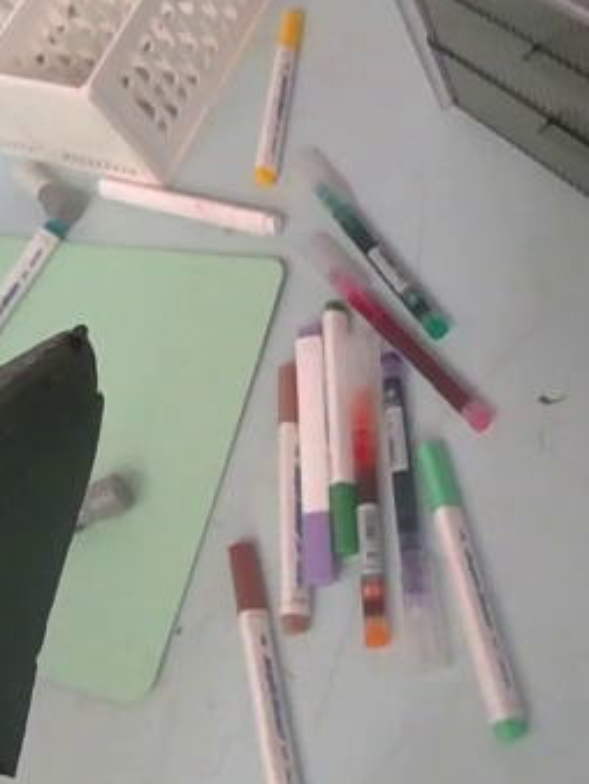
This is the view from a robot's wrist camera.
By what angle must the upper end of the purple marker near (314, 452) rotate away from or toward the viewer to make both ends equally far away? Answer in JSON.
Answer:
{"turn": "toward", "degrees": 21}
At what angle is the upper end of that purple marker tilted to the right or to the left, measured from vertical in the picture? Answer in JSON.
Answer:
{"direction": "left", "degrees": 2}
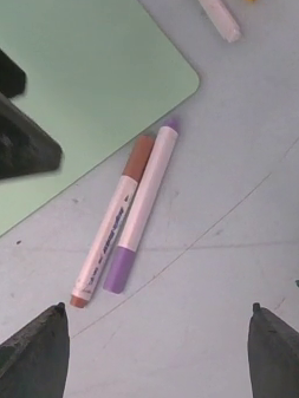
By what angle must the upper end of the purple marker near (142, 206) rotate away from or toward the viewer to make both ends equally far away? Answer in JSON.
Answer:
{"turn": "toward", "degrees": 10}
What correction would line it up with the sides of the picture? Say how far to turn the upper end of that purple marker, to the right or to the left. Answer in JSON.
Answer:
{"turn": "left", "degrees": 20}
